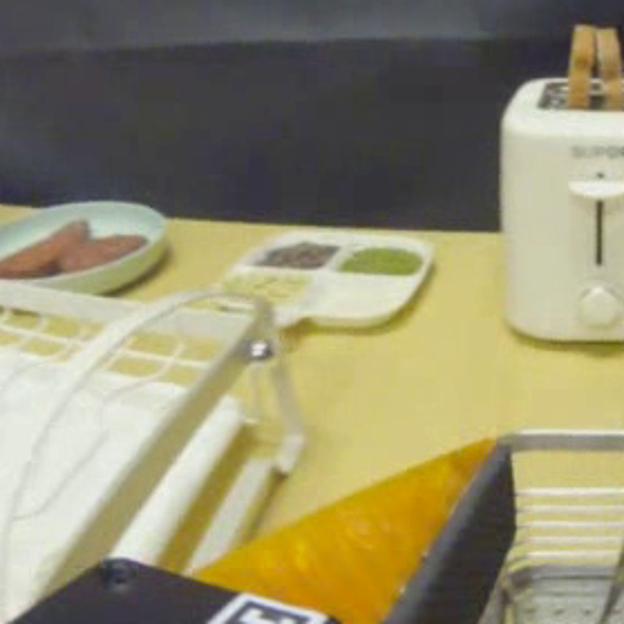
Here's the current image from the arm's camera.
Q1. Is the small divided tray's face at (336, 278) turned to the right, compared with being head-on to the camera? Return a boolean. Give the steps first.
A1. Normal (right, down, forward): [-0.13, -0.88, -0.46]
Result: False

